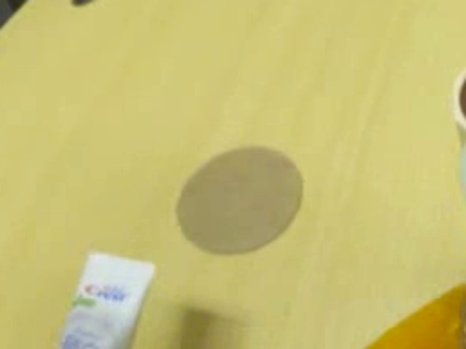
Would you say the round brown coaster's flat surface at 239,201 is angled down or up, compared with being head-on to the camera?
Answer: up
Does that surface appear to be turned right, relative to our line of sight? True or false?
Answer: false
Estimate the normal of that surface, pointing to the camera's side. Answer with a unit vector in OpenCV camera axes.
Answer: [-0.41, -0.54, -0.73]
